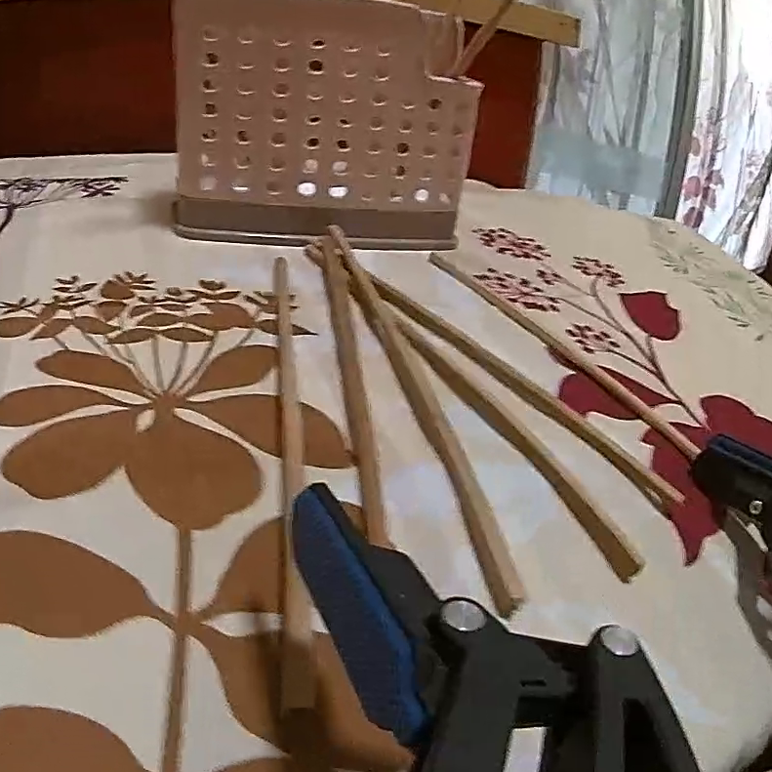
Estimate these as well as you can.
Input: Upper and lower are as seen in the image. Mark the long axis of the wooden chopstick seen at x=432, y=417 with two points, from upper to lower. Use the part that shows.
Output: x=327, y=230 and x=514, y=612
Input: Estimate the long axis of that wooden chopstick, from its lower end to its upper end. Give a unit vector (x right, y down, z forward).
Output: x=-0.29, y=-0.59, z=0.75
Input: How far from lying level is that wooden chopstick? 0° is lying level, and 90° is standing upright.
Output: 1°
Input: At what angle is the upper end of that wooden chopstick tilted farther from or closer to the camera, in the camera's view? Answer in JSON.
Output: {"direction": "farther", "degrees": 51}
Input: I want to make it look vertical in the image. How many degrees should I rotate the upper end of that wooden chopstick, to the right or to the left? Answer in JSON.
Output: {"turn": "right", "degrees": 26}
